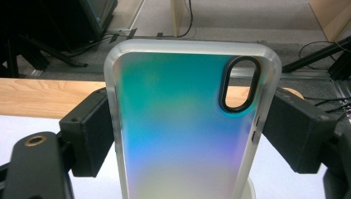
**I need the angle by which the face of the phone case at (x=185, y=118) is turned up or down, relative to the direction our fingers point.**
down by 7 degrees

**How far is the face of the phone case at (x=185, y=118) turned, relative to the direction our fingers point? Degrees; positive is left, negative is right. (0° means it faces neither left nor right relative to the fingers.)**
0

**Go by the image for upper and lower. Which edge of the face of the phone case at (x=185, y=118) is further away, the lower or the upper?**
lower

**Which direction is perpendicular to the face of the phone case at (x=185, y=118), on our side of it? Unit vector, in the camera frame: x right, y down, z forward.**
(0.01, 0.43, -0.90)

